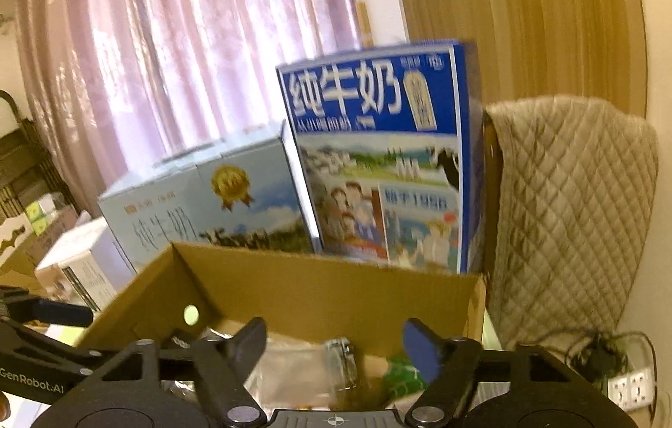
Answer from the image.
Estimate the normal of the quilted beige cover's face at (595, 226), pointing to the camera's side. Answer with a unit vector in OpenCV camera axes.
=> x=0.00, y=0.34, z=-0.94
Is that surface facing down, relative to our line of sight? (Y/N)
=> Y
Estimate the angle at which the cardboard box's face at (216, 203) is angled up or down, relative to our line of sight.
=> 27° down
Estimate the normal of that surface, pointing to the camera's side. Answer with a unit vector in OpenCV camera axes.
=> x=0.10, y=0.47, z=-0.87
